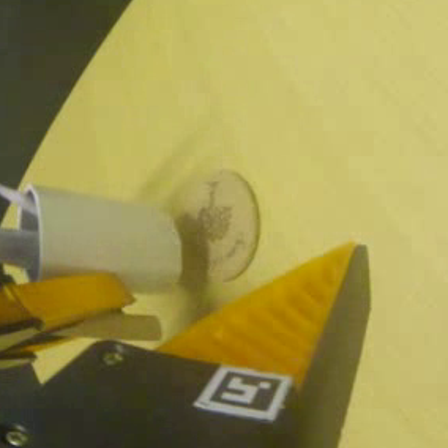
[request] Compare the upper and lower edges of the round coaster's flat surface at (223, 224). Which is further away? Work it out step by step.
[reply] Normal (right, down, forward): [-0.79, -0.11, -0.60]
Result: Upper.
